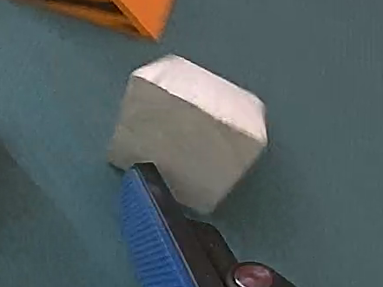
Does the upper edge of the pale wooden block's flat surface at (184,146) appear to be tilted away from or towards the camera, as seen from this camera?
Towards.

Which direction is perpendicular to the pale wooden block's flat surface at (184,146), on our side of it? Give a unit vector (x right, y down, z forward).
[-0.38, 0.64, -0.67]

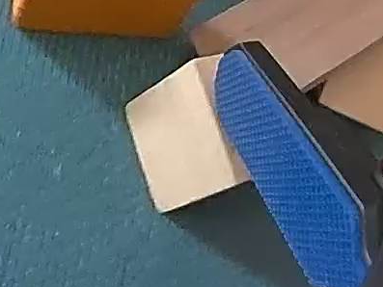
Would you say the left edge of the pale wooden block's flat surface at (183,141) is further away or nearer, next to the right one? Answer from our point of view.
Further away.

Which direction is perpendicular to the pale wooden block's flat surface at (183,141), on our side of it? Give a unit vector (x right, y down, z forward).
[-0.70, 0.19, -0.69]

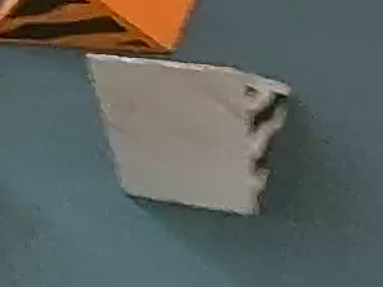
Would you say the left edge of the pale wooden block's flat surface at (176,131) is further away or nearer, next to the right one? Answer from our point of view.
Further away.

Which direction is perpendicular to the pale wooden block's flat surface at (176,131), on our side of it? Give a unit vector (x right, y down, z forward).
[-0.29, 0.68, -0.68]

